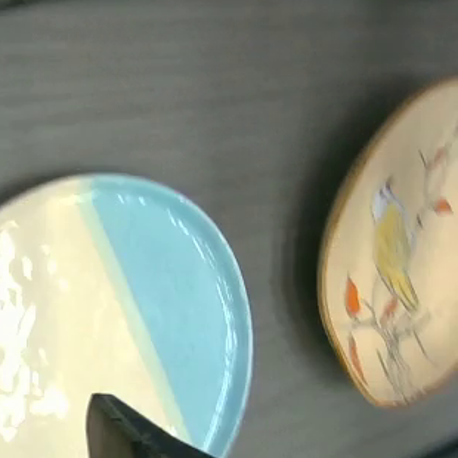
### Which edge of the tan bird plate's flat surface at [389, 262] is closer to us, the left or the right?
Left

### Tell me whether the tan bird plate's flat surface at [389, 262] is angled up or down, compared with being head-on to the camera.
Down

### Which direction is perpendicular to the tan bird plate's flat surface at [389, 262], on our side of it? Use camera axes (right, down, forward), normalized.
(0.74, 0.07, -0.67)

